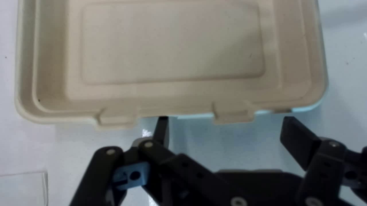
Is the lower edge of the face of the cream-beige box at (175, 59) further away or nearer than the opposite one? nearer
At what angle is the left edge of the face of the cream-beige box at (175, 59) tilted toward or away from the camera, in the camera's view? away from the camera by 2 degrees
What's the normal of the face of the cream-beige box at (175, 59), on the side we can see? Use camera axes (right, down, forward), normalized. x=0.00, y=-0.13, z=-0.99
